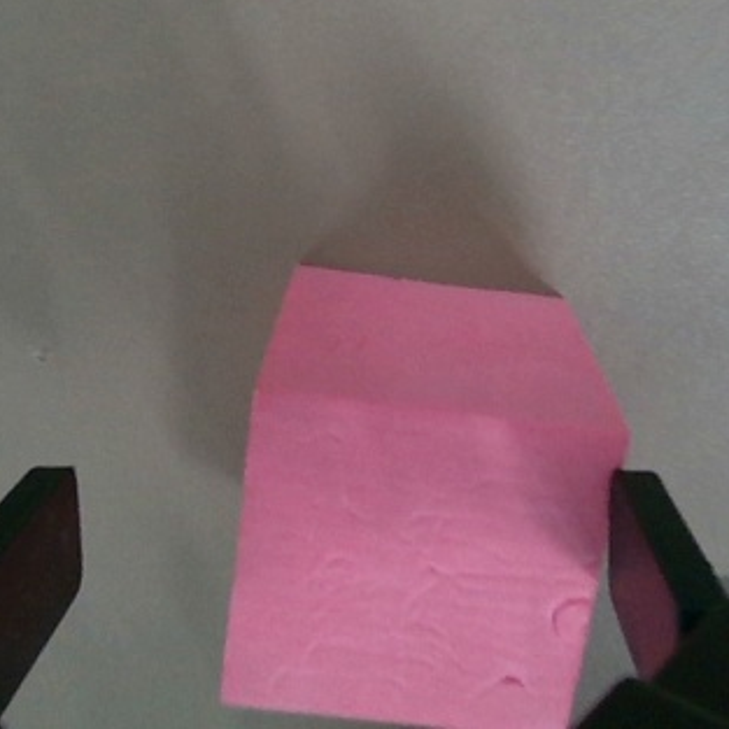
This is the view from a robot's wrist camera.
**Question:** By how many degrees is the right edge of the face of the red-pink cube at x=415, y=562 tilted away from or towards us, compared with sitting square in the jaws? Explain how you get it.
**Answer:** Normal (right, down, forward): (-0.02, 0.38, -0.93)
Line between the fingertips: (1.00, -0.01, -0.05)
Result: Away by 1 degree

